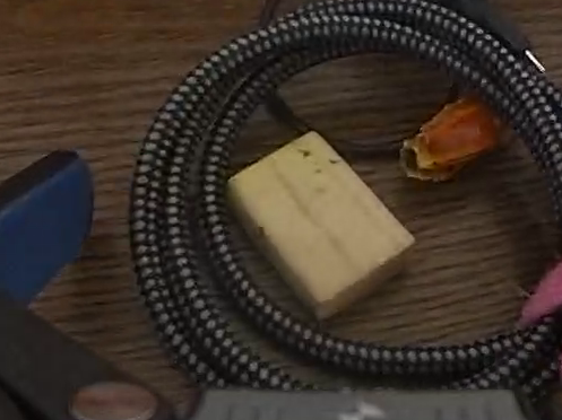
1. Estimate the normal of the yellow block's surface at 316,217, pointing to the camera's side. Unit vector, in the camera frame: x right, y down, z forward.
x=-0.01, y=-0.47, z=-0.88
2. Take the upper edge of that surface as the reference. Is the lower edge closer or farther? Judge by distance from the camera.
closer
